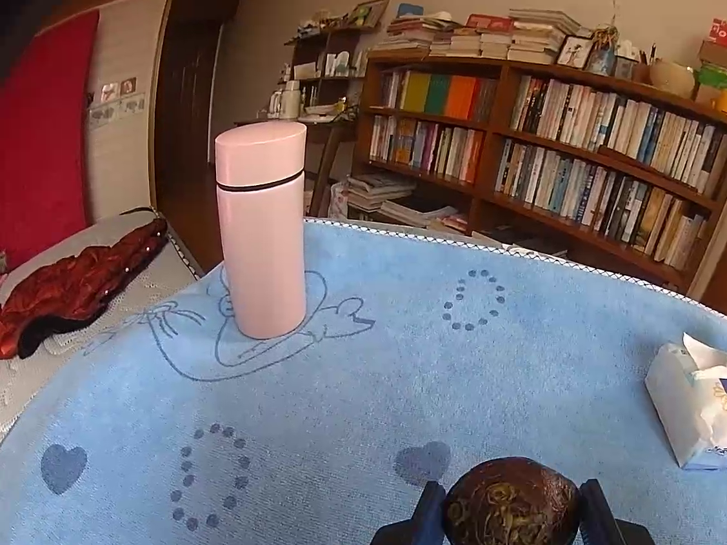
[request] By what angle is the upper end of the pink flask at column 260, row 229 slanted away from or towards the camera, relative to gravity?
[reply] Towards by 4°
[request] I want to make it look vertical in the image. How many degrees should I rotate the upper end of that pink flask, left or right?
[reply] Turn it right by 2°
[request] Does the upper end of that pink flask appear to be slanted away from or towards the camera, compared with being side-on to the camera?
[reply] Towards
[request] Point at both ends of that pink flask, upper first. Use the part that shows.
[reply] column 263, row 122 and column 270, row 338
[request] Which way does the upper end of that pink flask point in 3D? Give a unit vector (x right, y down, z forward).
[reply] x=0.06, y=-0.84, z=-0.54
